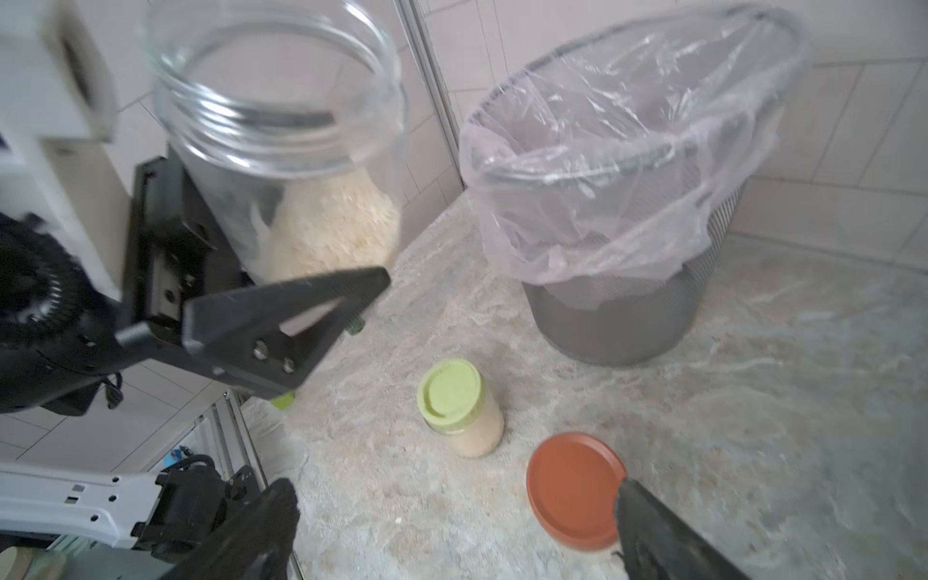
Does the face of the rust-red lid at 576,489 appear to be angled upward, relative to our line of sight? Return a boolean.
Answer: true
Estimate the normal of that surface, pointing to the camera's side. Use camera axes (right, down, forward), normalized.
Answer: (-0.34, -0.65, -0.68)
